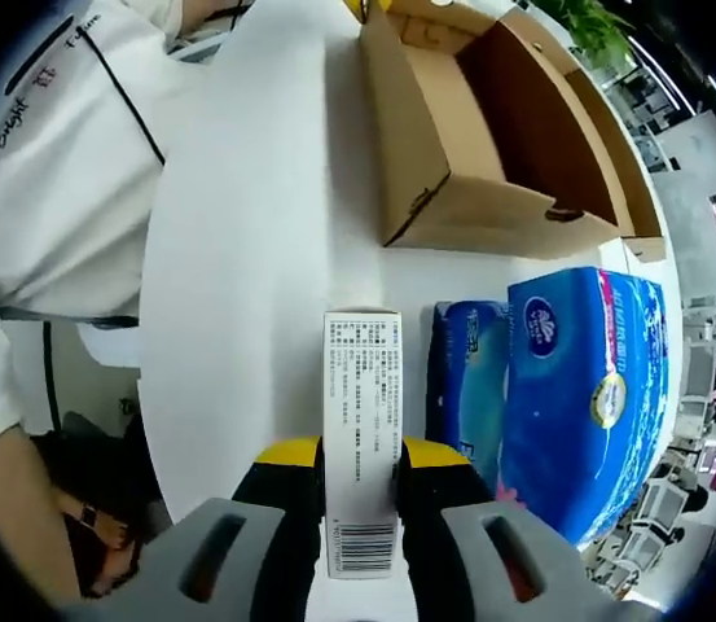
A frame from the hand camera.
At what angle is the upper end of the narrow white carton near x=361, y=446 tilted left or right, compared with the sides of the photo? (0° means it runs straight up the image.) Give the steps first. Ends: upper x=359, y=310; lower x=362, y=578
Result: Left by 1 deg.
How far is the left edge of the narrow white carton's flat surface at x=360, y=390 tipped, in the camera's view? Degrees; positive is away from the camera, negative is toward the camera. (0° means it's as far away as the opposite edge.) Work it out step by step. Normal (right, down, forward): (0.07, -0.14, -0.99)
Result: -5
